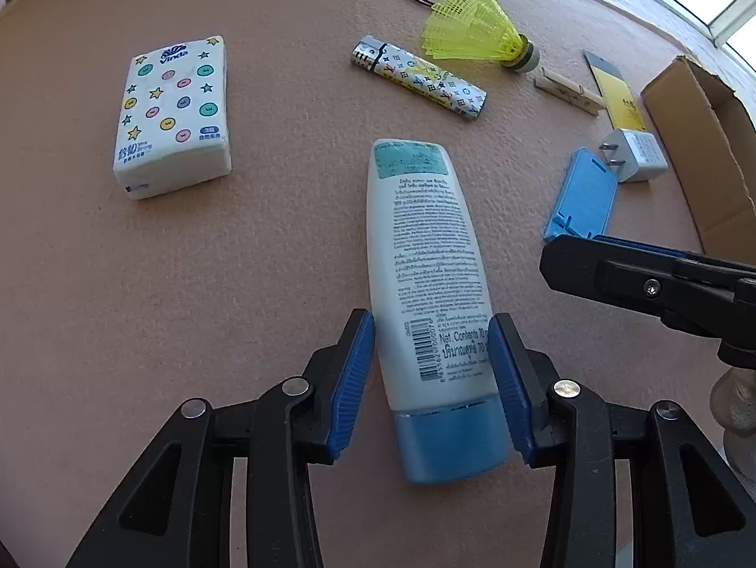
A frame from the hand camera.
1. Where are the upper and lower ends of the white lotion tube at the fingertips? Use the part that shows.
[407, 134] and [456, 480]
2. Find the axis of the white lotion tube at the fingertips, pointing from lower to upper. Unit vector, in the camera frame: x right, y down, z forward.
(-0.09, -0.96, 0.26)
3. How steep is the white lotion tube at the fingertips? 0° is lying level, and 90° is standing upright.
4 degrees
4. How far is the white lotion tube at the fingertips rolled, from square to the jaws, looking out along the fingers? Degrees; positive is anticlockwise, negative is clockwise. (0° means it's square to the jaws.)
10
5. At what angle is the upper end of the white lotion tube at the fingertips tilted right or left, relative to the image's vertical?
8 degrees left
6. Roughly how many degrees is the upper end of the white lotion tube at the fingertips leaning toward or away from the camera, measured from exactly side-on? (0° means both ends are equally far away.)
13 degrees away from the camera
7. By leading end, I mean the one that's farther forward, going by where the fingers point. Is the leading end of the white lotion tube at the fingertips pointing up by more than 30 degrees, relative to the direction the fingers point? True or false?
true
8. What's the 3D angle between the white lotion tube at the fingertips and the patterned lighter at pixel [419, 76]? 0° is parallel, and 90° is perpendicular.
61 degrees
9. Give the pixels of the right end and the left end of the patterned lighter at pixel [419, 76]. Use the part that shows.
[482, 110] and [355, 46]
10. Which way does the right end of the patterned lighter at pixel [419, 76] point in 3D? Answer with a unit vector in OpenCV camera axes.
(0.89, 0.45, 0.06)
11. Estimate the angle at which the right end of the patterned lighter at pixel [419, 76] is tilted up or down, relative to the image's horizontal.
27 degrees down
